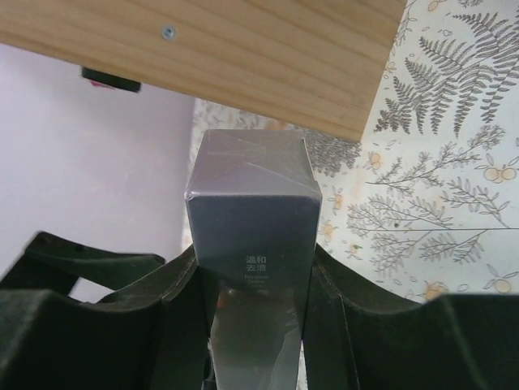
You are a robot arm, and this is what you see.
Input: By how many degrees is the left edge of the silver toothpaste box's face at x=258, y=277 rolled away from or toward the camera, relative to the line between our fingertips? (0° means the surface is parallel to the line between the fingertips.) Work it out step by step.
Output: Normal (right, down, forward): x=0.00, y=0.56, z=-0.83
Line between the fingertips: x=1.00, y=0.00, z=-0.01
Result: 0 degrees
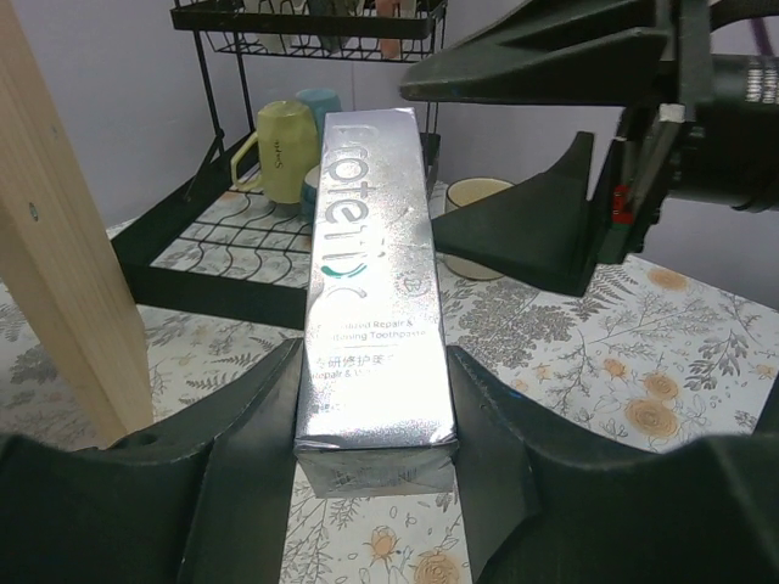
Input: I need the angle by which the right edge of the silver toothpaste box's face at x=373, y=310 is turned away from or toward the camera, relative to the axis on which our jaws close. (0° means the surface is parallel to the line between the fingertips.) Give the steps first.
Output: Normal (right, down, forward): x=-0.03, y=-0.65, z=-0.76
Line between the fingertips: x=1.00, y=0.00, z=0.02
Result: 3 degrees toward
